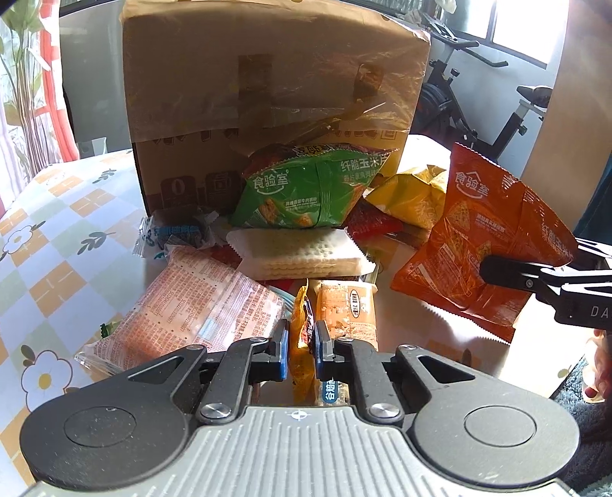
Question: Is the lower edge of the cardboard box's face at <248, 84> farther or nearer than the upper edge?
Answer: farther

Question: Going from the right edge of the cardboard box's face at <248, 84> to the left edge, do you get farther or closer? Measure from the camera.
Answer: closer

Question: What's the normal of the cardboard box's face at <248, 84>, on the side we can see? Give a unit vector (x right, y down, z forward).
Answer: x=0.31, y=0.66, z=-0.68

